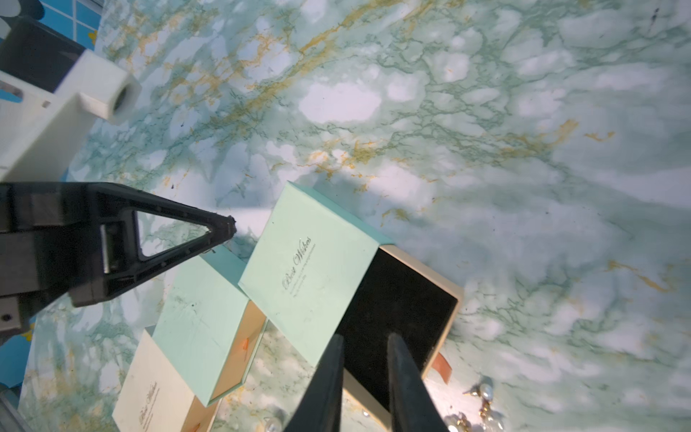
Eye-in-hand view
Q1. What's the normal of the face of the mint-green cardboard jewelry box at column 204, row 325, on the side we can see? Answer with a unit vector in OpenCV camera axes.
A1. [-0.42, -0.08, -0.90]

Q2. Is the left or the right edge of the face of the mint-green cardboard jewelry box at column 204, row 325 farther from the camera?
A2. the left edge

